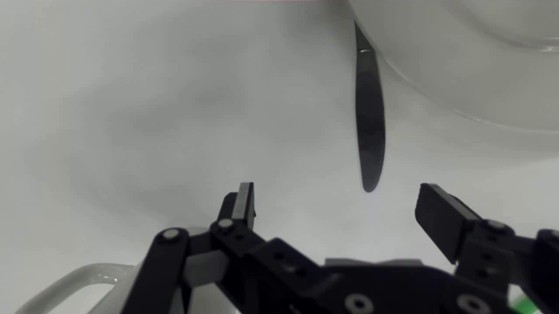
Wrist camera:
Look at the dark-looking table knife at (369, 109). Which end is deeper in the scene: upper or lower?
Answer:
Lower.
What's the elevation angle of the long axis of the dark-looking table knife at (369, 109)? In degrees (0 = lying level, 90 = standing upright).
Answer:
0 deg.
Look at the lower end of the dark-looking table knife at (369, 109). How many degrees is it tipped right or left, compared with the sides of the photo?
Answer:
Right by 3 deg.
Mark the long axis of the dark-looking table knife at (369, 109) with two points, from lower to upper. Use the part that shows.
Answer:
(374, 192) and (364, 19)
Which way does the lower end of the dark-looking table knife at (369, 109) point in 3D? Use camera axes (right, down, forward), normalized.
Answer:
x=0.15, y=0.93, z=0.32
